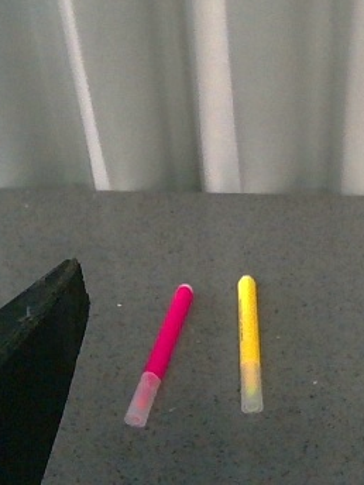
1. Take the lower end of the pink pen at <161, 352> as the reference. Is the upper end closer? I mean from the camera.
no
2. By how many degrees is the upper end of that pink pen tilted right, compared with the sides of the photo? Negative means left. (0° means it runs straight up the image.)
22
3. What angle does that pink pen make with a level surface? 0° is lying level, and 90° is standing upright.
0 deg
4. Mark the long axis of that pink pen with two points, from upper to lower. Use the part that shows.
<188, 284> and <132, 426>
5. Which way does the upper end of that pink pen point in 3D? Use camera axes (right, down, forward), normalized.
[0.27, -0.60, 0.75]
